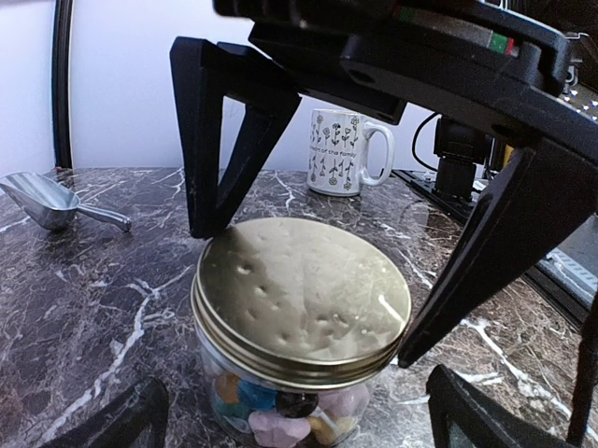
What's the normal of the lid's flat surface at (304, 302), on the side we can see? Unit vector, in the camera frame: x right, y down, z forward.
[0.16, -0.83, -0.53]
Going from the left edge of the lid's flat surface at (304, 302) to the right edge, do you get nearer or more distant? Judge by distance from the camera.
more distant
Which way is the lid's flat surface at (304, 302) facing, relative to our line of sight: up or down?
up
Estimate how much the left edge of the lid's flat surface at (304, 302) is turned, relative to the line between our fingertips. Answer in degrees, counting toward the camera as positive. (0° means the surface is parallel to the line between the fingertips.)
10
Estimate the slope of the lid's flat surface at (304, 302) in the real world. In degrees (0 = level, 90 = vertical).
11 degrees
